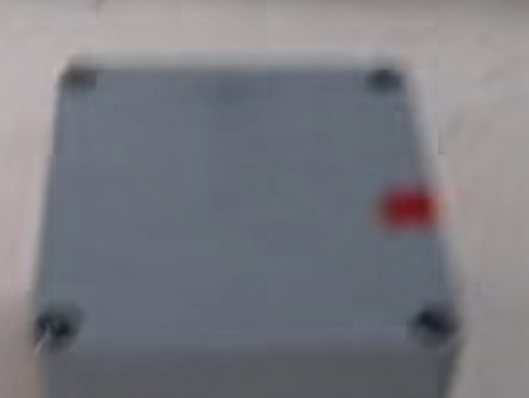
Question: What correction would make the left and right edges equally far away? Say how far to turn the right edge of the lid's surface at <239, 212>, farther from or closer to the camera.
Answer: turn it closer to the camera by 2 degrees

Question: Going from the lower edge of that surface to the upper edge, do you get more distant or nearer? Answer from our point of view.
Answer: more distant

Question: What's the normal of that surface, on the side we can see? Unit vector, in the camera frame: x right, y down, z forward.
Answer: [0.04, -0.72, -0.69]

